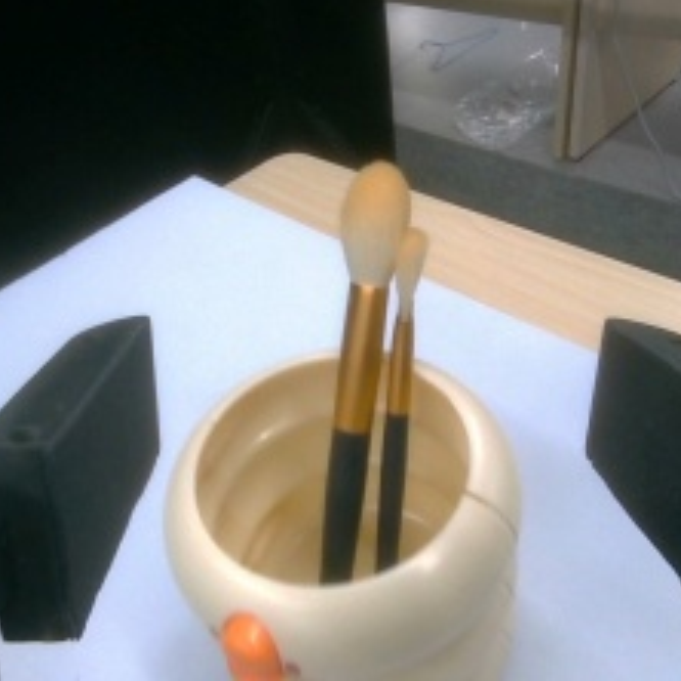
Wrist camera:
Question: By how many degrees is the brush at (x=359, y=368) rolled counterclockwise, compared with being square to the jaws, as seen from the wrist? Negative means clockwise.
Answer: -4

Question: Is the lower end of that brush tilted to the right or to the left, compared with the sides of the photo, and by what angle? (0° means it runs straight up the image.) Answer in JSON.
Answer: {"direction": "left", "degrees": 6}

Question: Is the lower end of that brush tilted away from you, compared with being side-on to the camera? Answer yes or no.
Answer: Yes

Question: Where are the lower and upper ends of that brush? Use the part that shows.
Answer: (x=335, y=583) and (x=381, y=163)

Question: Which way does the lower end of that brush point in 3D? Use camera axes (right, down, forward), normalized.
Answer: [-0.09, 0.94, 0.33]

